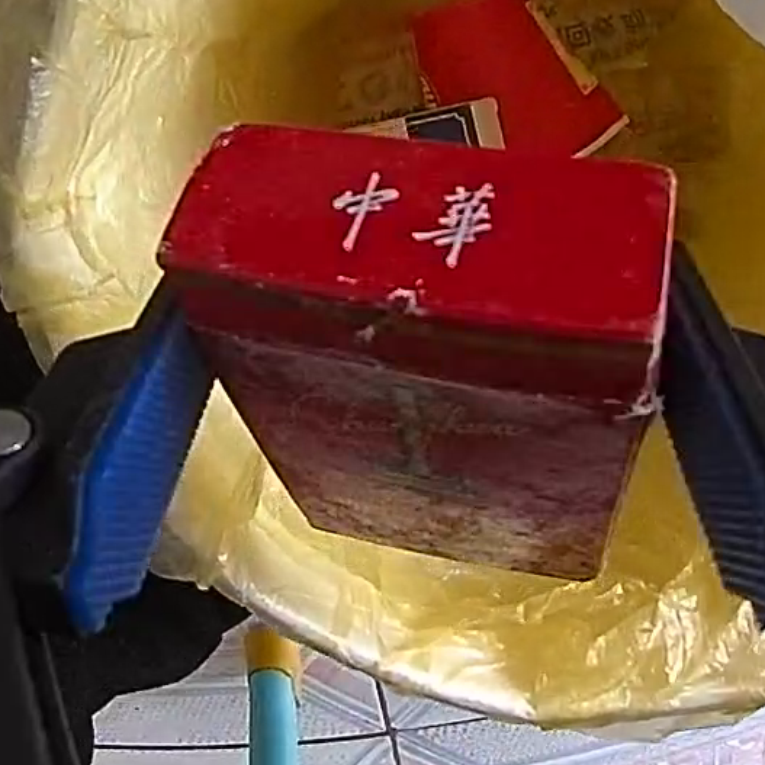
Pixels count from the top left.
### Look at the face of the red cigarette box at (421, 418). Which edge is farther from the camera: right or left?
Left.

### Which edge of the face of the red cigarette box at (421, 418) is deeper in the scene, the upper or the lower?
Lower.

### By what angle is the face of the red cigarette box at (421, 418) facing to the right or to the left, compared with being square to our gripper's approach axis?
Left by 15 deg.

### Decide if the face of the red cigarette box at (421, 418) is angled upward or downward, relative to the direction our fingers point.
Down.

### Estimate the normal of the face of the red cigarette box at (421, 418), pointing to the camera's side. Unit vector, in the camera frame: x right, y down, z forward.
[-0.27, 0.86, -0.44]

